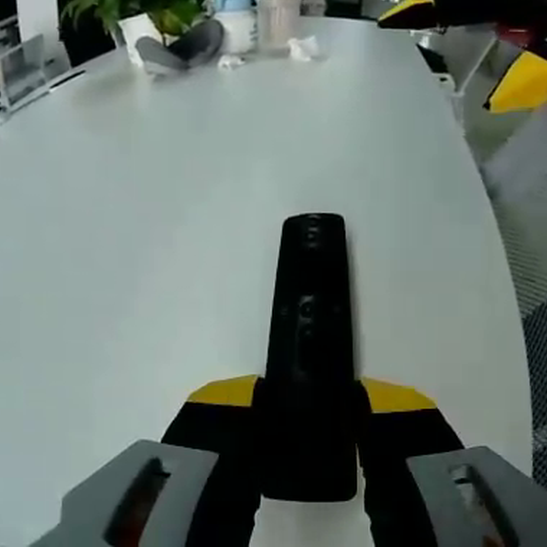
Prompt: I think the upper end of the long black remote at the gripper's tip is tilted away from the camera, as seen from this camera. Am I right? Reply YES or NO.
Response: YES

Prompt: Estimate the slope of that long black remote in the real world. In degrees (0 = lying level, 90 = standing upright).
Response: 1°.

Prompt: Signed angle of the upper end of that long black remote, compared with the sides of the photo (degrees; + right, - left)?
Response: 0

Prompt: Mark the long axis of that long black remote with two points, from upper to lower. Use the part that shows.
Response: column 310, row 213 and column 309, row 501

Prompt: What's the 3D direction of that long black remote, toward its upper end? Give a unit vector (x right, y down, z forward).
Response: (0.08, -0.80, 0.60)

